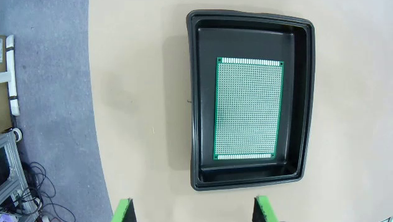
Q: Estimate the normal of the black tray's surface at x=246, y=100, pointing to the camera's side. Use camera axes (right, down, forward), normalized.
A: x=0.07, y=0.21, z=-0.97
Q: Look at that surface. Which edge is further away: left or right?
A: Right
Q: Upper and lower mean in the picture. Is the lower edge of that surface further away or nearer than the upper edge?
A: Further away
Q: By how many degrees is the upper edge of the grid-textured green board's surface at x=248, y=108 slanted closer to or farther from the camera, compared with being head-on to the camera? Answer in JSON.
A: {"direction": "closer", "degrees": 12}
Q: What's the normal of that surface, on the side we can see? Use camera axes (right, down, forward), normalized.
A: x=0.07, y=0.21, z=-0.97
